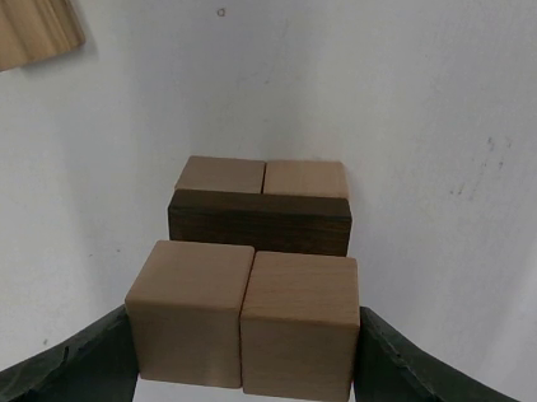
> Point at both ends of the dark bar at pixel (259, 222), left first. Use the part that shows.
(168, 217) and (351, 226)
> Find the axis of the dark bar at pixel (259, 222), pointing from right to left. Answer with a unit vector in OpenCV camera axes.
(-1.00, -0.05, 0.01)
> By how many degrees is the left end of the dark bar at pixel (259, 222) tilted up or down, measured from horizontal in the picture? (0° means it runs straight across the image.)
Up by 3 deg.
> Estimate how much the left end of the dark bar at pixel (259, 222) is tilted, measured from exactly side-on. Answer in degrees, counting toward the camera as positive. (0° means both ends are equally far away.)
-1
